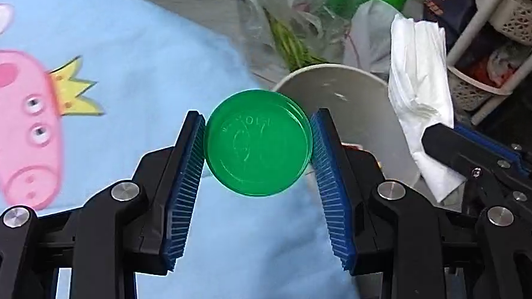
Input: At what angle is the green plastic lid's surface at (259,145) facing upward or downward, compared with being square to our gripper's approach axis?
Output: Up by 39°.
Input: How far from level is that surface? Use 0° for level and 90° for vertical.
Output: 20°.
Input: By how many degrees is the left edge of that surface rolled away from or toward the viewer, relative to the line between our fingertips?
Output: Away by 1°.
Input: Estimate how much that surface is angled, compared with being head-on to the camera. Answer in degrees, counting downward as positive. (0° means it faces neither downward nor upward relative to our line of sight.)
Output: -7
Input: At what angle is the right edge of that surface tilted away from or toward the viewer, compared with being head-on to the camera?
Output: 0°.
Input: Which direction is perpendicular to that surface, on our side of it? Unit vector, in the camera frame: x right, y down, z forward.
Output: [0.01, -0.10, -0.99]
